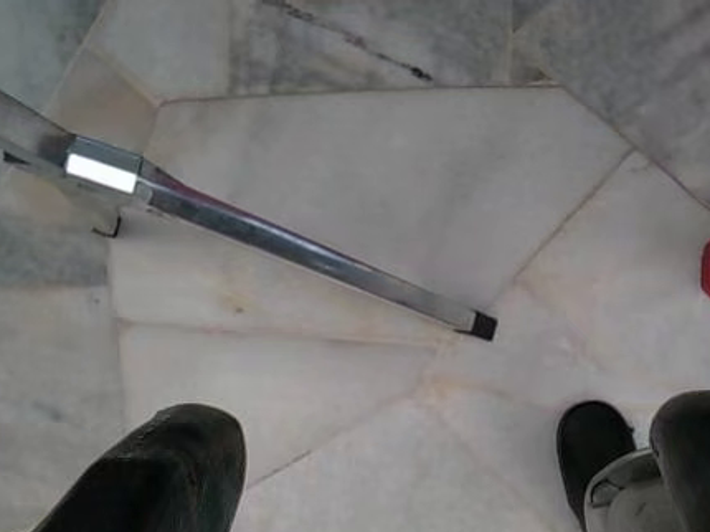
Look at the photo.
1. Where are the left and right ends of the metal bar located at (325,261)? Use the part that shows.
(137,182) and (495,332)
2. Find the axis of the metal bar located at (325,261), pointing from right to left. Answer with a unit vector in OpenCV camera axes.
x=-0.73, y=-0.30, z=-0.61
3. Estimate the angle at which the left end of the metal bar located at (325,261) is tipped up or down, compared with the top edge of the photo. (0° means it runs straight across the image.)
up by 23 degrees
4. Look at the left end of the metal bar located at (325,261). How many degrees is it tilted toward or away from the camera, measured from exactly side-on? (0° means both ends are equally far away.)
toward by 38 degrees
